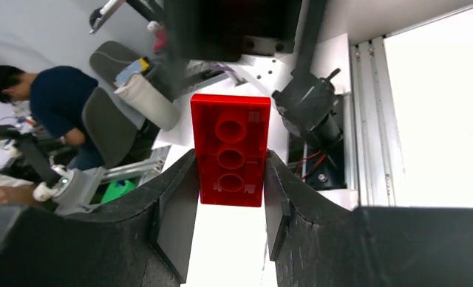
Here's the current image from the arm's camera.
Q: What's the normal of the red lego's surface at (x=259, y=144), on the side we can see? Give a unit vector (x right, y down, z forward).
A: (-0.07, 0.60, -0.80)
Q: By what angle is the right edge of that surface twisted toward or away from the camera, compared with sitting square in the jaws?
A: Toward by 3°.
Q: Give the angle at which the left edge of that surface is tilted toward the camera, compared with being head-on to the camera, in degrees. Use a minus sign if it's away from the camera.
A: -1
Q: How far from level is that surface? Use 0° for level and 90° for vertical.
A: 78°.
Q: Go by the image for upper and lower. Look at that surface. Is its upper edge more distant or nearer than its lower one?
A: Nearer.
